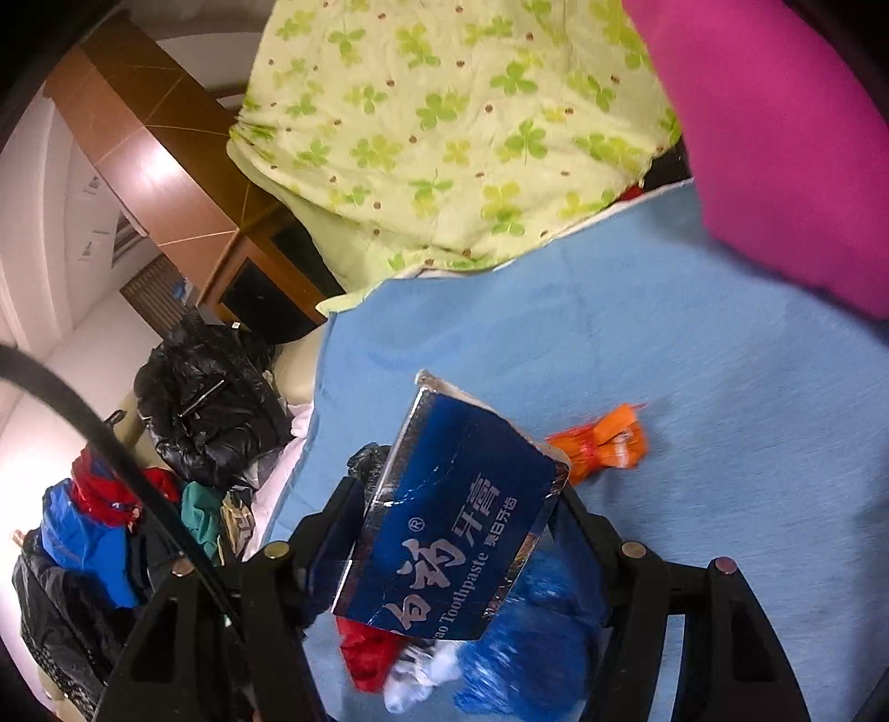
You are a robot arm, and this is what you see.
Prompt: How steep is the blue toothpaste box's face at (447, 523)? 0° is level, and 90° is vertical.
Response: 72°

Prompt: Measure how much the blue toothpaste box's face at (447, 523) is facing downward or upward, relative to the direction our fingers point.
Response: up by 11°

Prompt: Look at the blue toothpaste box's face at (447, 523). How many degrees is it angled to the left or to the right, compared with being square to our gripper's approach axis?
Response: right by 16°

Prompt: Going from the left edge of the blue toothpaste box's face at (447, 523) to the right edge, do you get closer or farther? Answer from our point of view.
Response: farther

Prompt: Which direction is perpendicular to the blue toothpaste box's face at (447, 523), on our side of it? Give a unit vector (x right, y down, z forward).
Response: [0.26, -0.02, -0.97]

